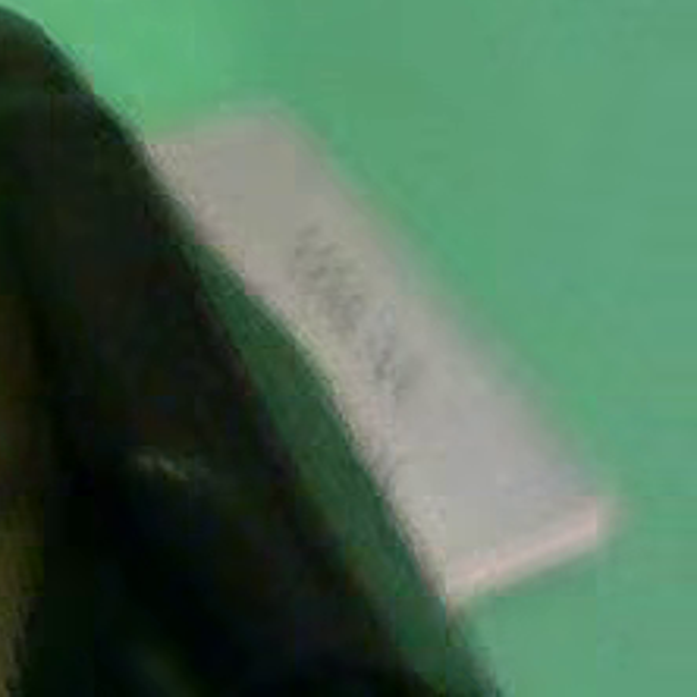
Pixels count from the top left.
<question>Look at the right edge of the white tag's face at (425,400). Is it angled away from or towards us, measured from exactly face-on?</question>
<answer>Away from us.</answer>
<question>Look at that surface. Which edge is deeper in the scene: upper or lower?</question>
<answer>The upper edge.</answer>
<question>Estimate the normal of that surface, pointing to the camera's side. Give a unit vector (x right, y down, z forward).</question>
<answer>x=0.48, y=-0.45, z=-0.75</answer>
